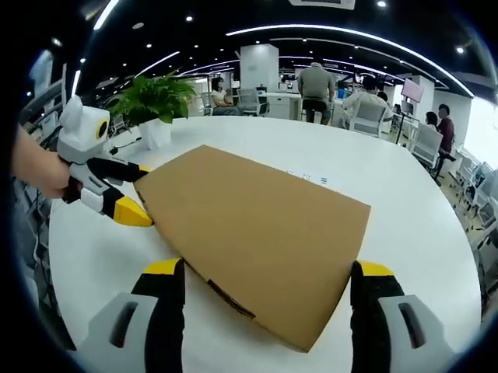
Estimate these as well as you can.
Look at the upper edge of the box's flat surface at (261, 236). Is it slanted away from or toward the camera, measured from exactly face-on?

away from the camera

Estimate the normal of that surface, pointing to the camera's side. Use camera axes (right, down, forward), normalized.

x=-0.10, y=-0.80, z=-0.59

